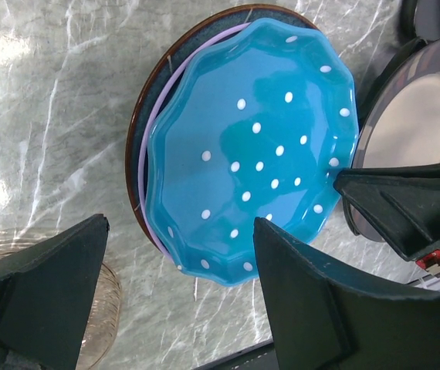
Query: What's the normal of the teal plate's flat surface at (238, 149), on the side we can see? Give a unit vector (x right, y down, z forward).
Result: [0.53, 0.31, -0.79]
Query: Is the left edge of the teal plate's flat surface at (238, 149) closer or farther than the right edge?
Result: closer
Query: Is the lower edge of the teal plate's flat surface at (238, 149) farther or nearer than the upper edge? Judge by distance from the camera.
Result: farther
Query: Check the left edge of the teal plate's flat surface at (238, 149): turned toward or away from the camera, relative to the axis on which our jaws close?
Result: toward the camera
